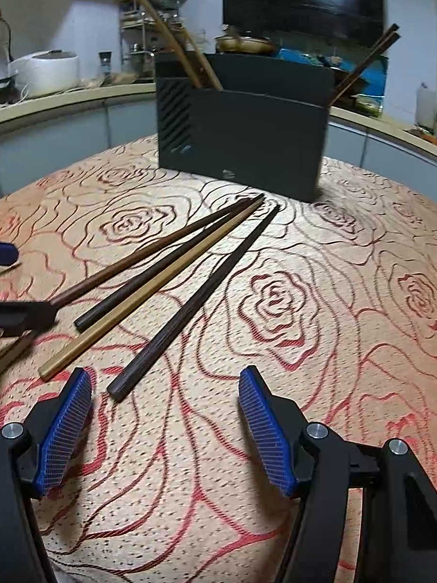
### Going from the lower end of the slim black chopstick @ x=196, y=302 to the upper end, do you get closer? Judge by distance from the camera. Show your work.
Ends: upper x=279, y=205; lower x=110, y=397
Axis, lower to upper (right, down, forward): x=0.44, y=-0.54, z=0.72
Result: Nope

